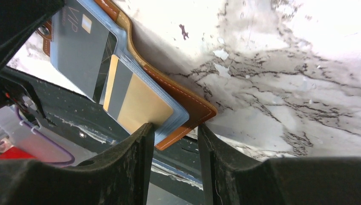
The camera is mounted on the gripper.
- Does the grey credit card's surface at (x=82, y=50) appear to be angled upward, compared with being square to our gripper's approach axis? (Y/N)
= Y
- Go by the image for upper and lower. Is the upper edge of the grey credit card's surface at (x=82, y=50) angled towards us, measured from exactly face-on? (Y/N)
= Y
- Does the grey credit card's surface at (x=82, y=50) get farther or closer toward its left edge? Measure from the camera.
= Farther.
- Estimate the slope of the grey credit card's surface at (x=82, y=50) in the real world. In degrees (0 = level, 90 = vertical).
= 7 degrees.
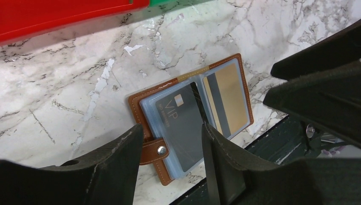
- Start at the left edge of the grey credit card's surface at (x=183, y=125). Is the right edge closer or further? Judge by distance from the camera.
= Further.
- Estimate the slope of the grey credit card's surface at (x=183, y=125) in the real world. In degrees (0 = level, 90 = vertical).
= 2 degrees.
